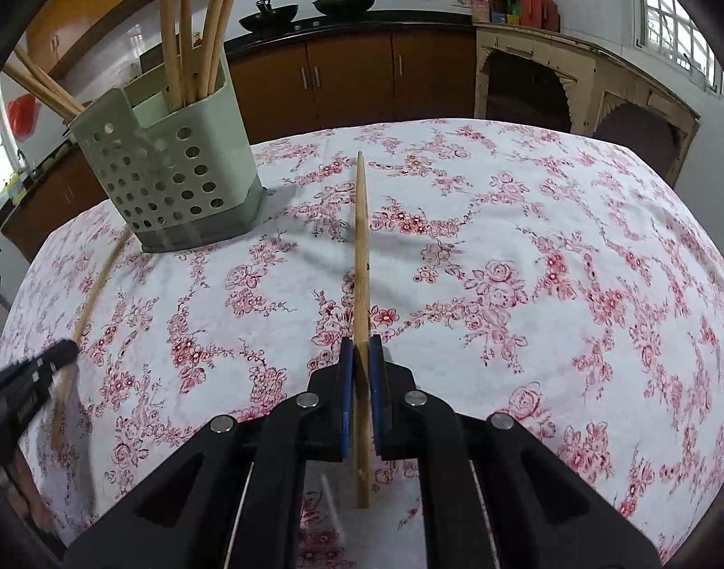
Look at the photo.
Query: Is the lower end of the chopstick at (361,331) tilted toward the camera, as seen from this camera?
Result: Yes
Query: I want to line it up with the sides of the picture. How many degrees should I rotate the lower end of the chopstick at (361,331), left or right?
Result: 0°
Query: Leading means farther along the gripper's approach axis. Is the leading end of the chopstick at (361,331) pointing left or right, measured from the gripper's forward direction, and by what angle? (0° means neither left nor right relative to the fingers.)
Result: 0°
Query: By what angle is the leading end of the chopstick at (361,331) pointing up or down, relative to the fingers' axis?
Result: 36° up
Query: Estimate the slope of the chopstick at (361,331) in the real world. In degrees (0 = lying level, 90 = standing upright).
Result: 1°
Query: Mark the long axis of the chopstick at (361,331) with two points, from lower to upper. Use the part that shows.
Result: (362,508) and (361,151)
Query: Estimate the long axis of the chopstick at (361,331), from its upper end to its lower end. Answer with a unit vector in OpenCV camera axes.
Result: (0.00, 0.79, -0.61)
